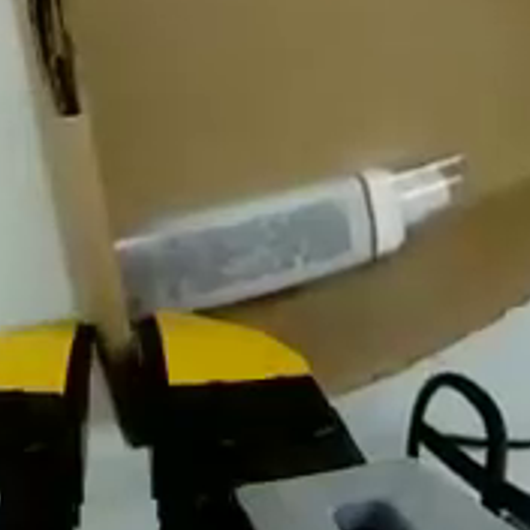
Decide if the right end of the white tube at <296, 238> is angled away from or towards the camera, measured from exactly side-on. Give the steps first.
Ends: right <466, 184>; left <123, 279>
Axis, left to right (right, down, forward): x=0.89, y=-0.23, z=0.39
Result: away
